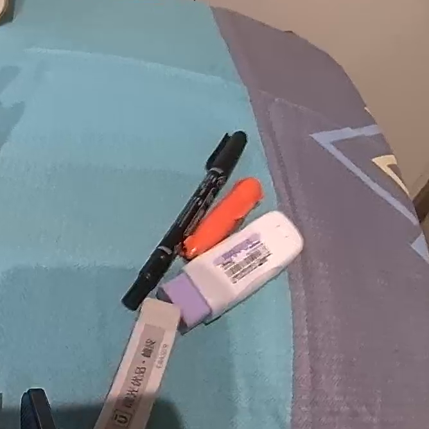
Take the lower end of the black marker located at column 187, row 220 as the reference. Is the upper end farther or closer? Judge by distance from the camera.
Farther.
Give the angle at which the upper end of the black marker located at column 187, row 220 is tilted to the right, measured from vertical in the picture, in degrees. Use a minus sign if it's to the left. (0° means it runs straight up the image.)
32
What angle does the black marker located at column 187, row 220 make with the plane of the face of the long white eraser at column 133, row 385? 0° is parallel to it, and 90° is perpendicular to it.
1°.
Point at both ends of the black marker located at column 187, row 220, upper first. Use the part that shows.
column 240, row 129 and column 127, row 309
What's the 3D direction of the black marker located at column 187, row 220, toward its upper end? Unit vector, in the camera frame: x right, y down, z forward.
[0.38, -0.61, 0.69]
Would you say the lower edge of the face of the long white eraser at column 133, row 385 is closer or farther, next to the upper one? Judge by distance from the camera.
Closer.
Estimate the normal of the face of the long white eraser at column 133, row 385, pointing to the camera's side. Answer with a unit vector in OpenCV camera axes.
[0.19, -0.67, -0.72]
